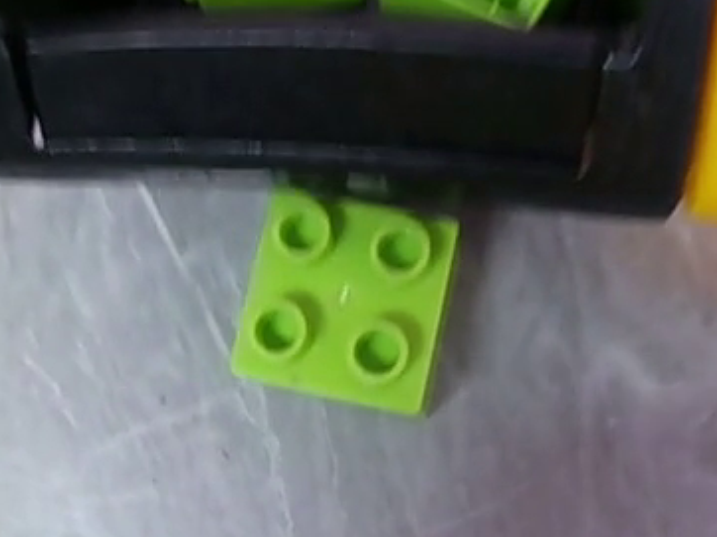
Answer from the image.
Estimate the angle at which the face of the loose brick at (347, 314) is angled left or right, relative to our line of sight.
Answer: Left by 9°
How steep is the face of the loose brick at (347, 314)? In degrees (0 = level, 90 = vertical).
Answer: 2°
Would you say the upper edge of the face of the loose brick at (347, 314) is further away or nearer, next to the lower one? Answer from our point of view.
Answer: Further away
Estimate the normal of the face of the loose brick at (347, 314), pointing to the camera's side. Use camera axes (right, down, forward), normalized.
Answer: [-0.14, -0.21, -0.97]
